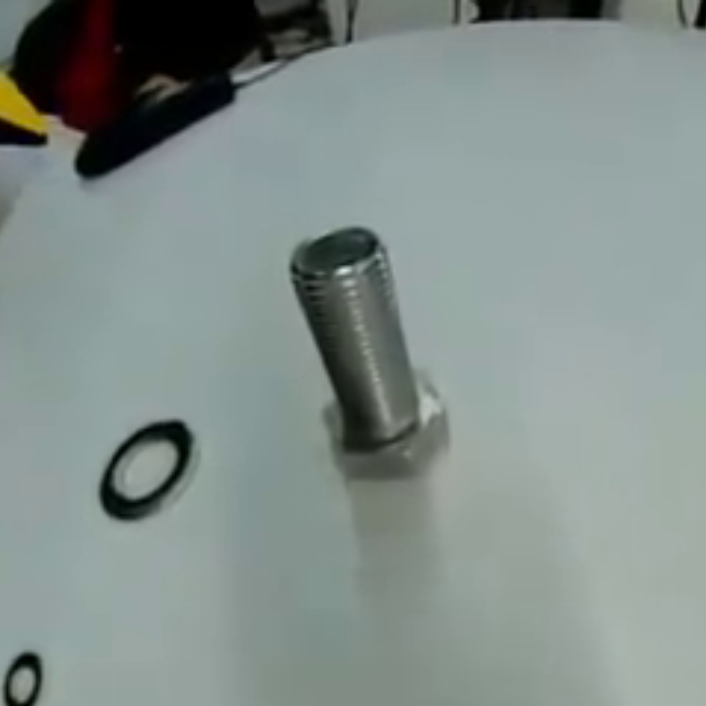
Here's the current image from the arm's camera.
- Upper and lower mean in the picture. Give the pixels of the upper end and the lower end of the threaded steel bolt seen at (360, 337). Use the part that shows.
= (330, 231) and (392, 444)
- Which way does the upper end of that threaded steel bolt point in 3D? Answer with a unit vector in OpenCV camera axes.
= (-0.24, -0.72, -0.65)
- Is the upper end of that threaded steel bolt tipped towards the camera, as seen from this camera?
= yes
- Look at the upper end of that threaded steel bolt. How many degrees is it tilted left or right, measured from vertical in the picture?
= 16 deg left
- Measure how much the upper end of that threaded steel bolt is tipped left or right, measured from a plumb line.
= 0 deg
